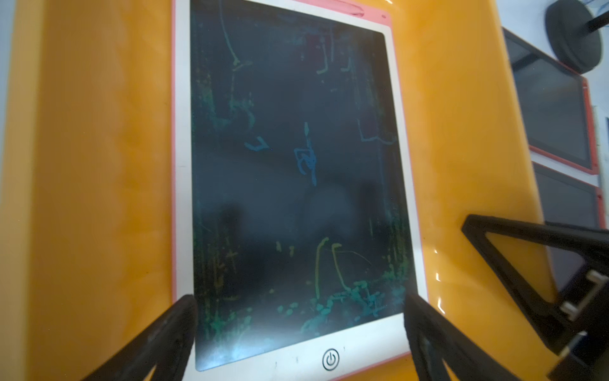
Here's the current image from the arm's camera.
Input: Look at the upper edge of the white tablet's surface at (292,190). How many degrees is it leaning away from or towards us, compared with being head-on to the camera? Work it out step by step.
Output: Normal (right, down, forward): (0.32, -0.09, -0.94)
Result: Away from us by 5°.
